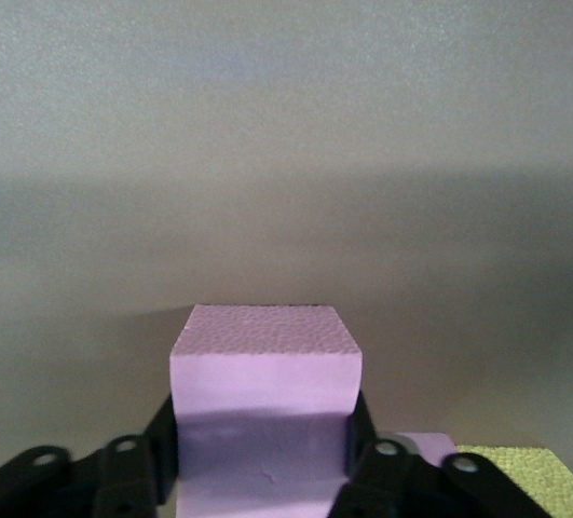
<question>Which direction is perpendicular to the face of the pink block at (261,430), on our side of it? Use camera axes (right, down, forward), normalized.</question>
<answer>(0.07, 0.26, -0.96)</answer>
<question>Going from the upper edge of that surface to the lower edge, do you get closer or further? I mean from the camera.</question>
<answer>further</answer>
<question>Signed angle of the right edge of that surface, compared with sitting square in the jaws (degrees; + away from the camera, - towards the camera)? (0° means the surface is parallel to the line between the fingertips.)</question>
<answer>5</answer>
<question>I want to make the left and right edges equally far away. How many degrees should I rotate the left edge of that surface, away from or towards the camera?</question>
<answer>turn it 2° away from the camera</answer>
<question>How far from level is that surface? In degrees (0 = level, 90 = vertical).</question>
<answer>3°</answer>
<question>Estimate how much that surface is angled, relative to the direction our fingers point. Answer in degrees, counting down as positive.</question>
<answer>11</answer>
